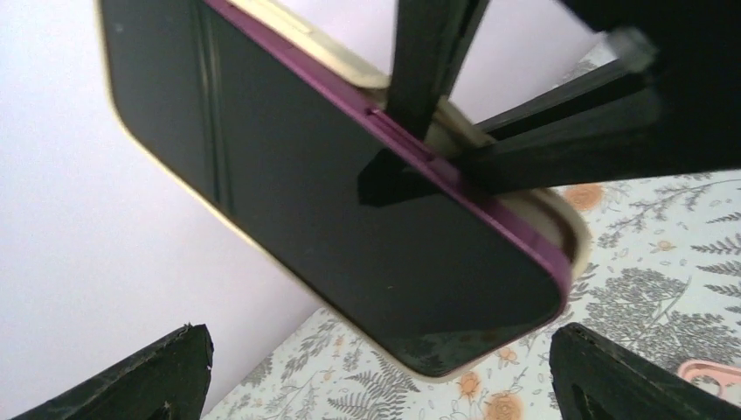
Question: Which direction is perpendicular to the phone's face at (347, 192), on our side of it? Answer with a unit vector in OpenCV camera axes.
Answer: x=-0.49, y=0.50, z=-0.72

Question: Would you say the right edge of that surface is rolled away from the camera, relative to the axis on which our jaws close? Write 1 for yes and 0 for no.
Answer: 0

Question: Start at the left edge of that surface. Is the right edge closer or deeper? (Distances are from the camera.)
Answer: Closer

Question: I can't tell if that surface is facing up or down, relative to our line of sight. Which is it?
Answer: Down

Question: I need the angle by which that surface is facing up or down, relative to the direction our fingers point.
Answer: Down by 9°

